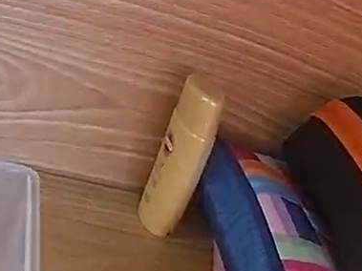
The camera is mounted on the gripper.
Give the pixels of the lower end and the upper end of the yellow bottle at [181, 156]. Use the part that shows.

[151, 232] and [207, 78]

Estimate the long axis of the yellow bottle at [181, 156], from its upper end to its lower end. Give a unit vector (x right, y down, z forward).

(-0.34, 0.87, 0.36)

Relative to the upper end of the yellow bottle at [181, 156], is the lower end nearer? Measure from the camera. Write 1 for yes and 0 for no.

0

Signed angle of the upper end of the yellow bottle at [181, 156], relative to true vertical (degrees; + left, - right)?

2

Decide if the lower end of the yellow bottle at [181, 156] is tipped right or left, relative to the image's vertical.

Left

